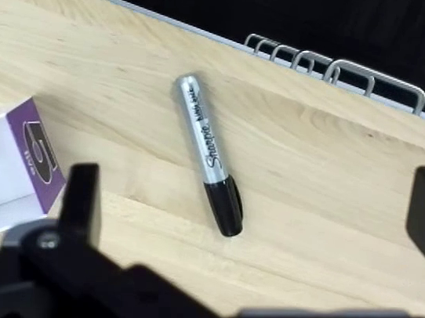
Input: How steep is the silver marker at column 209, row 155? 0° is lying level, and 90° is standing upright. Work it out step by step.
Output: Ends: lower column 236, row 235; upper column 182, row 76
Axis, upper to lower (right, down, forward): (0.30, 0.92, 0.25)
Up: (0.09, 0.23, -0.97)
Result: 0 degrees
